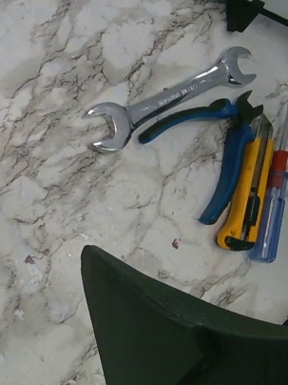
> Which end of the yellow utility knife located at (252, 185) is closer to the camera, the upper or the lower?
The lower end
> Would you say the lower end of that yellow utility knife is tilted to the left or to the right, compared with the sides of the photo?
To the left
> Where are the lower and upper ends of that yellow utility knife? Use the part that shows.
(235, 251) and (269, 115)
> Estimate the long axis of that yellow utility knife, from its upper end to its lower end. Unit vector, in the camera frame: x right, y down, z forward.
[-0.26, 0.90, -0.36]
